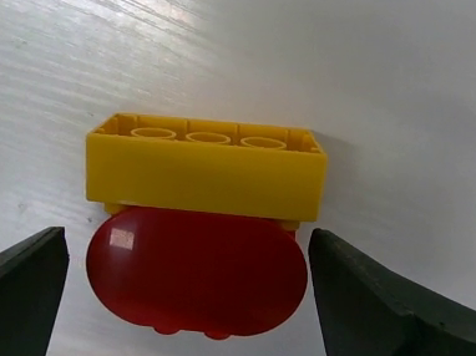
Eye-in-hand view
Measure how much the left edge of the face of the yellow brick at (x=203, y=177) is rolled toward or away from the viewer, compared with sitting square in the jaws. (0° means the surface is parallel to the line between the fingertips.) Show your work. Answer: Normal (right, down, forward): x=-0.01, y=0.28, z=-0.96
Line between the fingertips: x=1.00, y=0.00, z=0.06
Result: 4° away
